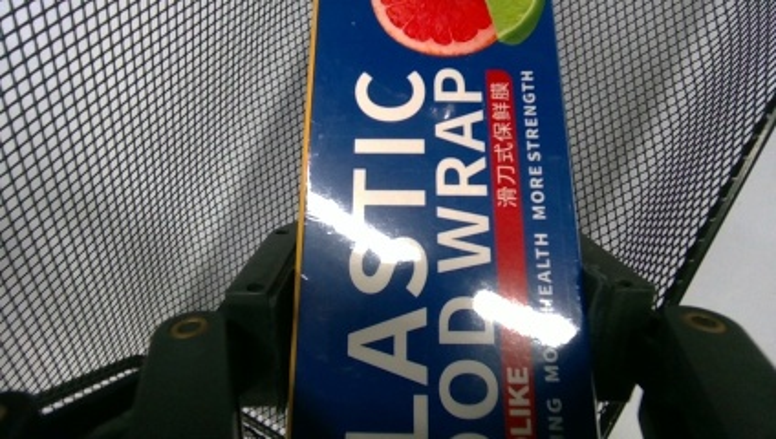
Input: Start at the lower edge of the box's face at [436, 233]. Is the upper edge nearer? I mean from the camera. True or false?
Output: False.
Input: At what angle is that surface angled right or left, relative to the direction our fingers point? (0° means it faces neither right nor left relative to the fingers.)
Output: Left by 2°.
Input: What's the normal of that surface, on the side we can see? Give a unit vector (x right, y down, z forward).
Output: (-0.03, -0.21, -0.98)
